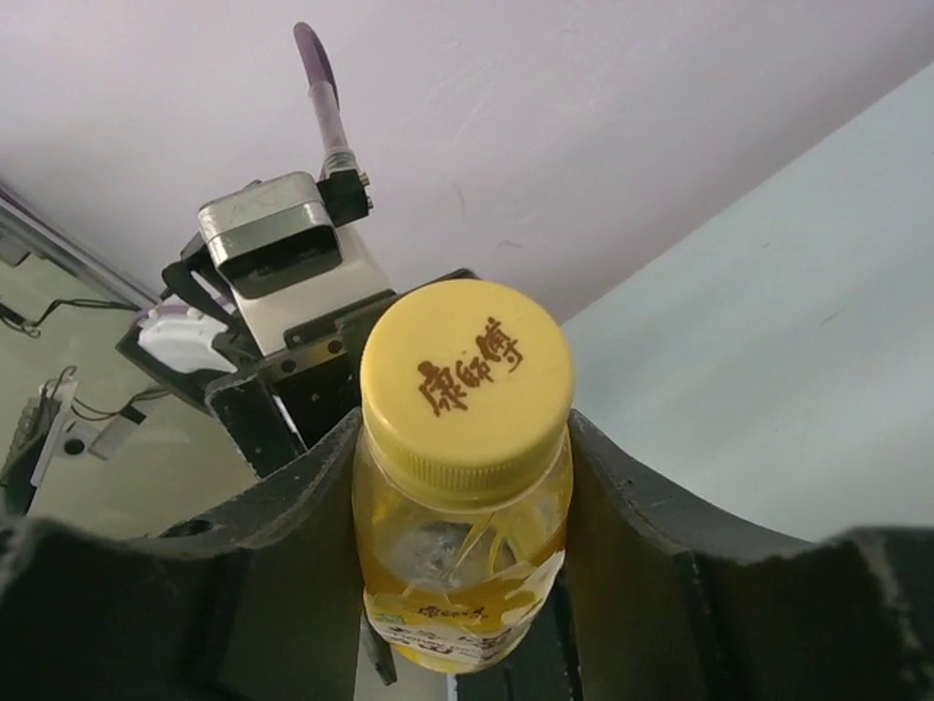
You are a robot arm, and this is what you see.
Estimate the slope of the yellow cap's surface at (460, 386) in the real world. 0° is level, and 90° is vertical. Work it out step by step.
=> Normal (right, down, forward): x=0.04, y=-0.53, z=-0.84
Up: x=-0.64, y=-0.60, z=-0.47
Result: 46°.
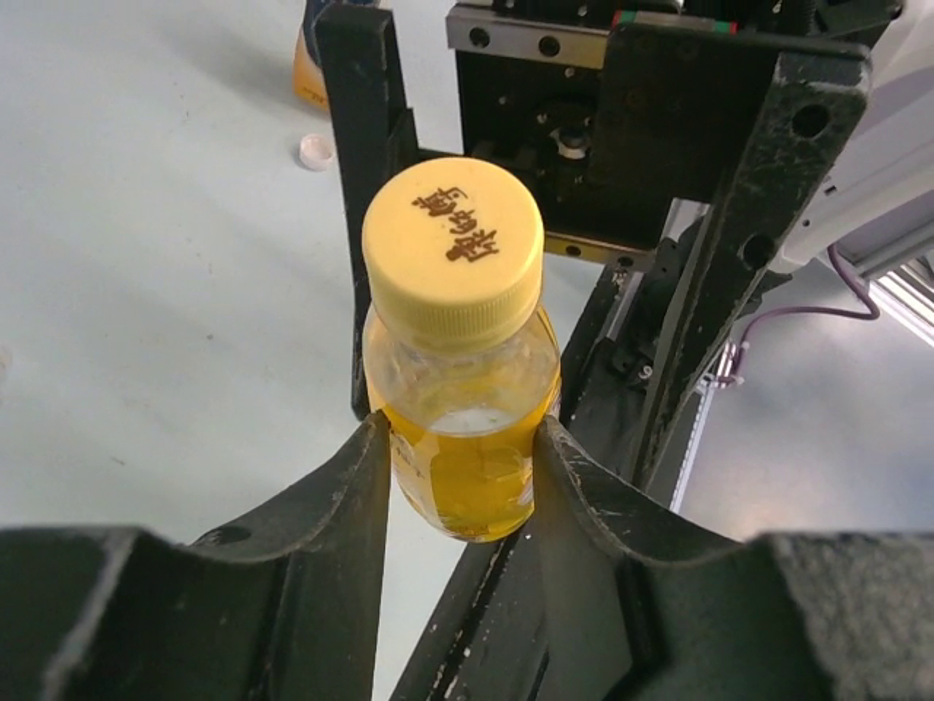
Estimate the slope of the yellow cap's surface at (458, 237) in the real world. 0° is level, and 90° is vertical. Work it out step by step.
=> Normal (right, down, forward): x=-0.02, y=-0.46, z=-0.89
Up: x=0.35, y=-0.39, z=-0.85
Result: 22°.
